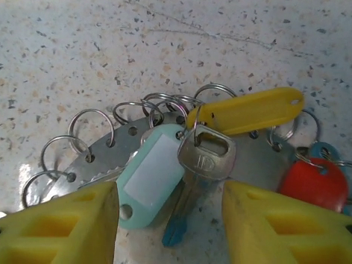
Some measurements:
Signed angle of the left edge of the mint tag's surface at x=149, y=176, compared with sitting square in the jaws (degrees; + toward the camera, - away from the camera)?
-5
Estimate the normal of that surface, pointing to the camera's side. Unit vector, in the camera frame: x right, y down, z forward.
[-0.07, -0.19, -0.98]
